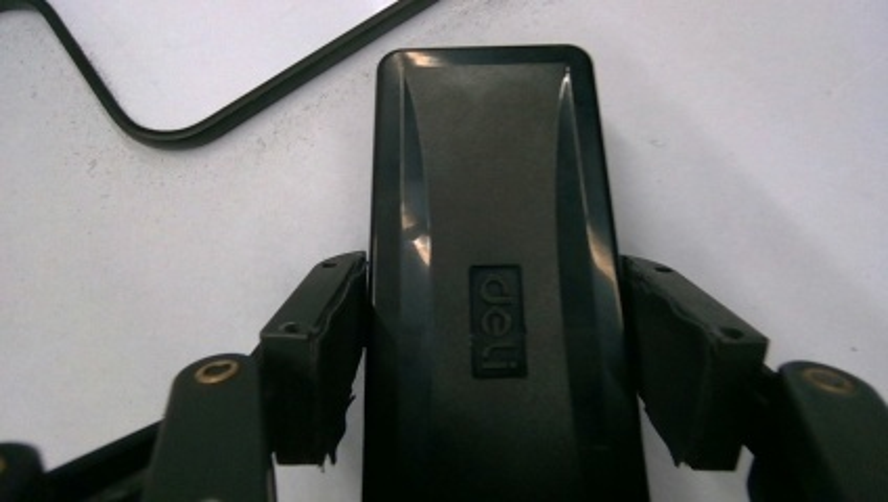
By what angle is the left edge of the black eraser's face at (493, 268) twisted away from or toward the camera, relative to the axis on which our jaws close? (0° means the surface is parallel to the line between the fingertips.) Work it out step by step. Normal (right, down, forward): [-0.04, -0.22, -0.97]
Line between the fingertips: [1.00, 0.01, 0.01]
Result: 3 deg away from the camera
